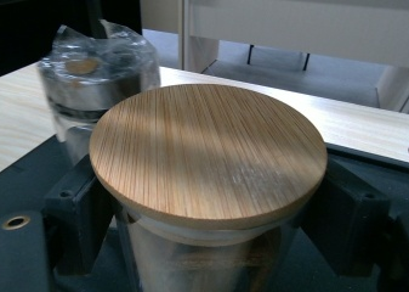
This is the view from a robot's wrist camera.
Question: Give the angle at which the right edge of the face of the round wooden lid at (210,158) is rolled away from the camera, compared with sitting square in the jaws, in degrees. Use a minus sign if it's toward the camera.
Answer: 0

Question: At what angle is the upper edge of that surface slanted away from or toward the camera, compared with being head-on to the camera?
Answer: 51° away

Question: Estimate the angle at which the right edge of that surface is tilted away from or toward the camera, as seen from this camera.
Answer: 8° away

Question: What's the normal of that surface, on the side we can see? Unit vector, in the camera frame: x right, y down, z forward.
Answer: x=0.07, y=-0.80, z=-0.60

